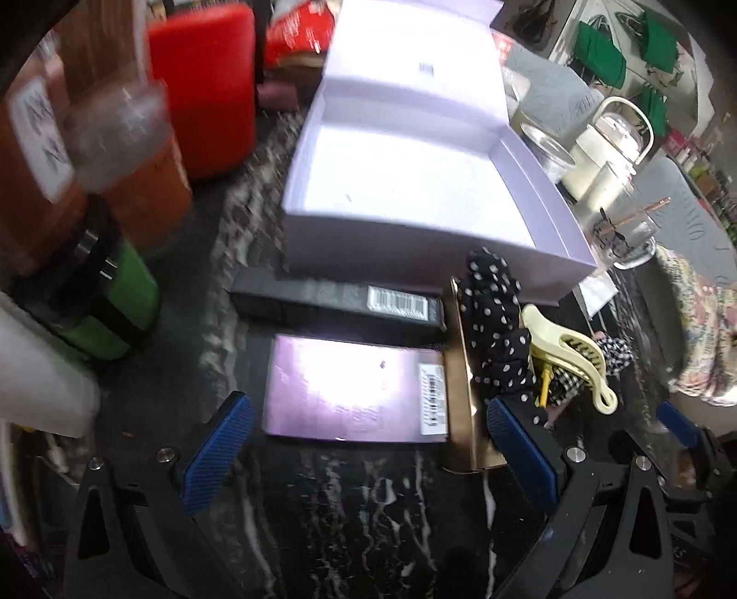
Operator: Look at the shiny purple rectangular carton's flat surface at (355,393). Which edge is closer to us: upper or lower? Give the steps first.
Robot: Normal (right, down, forward): [0.15, -0.46, -0.88]
Result: the lower edge
